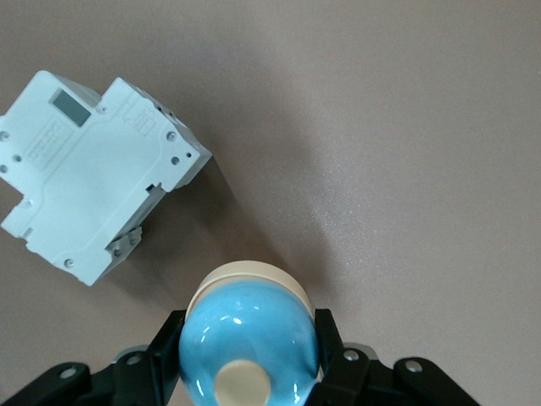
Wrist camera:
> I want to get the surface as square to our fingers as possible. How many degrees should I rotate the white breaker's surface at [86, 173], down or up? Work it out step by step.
Normal (right, down, forward): (0.03, 0.14, -0.99)
Fingers: (0.00, -0.11, 0.99)
Result: turn it up by 1 degree
